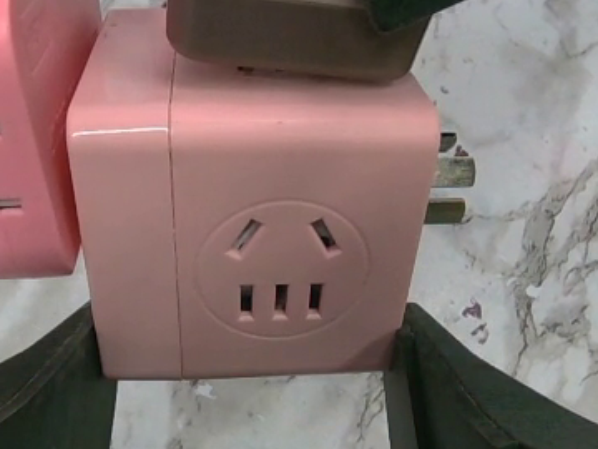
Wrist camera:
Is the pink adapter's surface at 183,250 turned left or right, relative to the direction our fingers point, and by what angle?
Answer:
7 deg right.
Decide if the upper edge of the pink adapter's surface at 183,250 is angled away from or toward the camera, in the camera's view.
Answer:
Toward.
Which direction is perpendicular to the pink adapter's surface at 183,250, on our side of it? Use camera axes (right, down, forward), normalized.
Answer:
[0.13, 0.50, -0.86]
